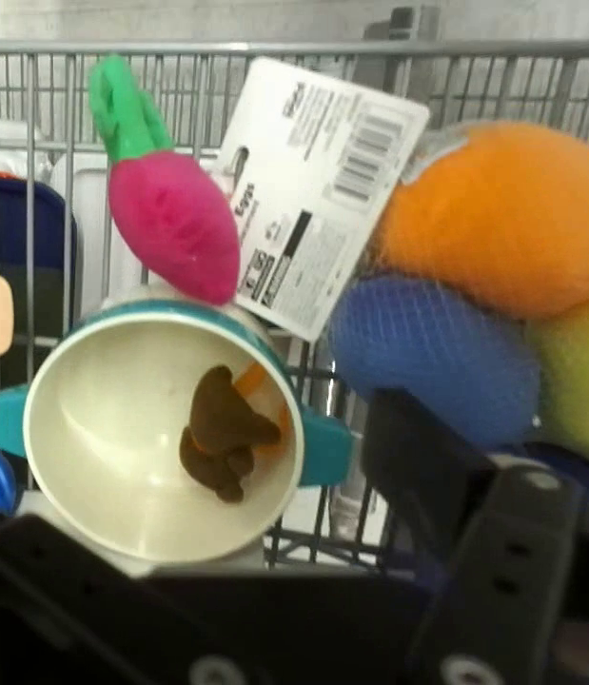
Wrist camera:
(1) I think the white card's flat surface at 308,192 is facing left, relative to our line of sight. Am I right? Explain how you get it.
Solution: Normal (right, down, forward): (-0.36, 0.15, -0.92)
Result: Yes.
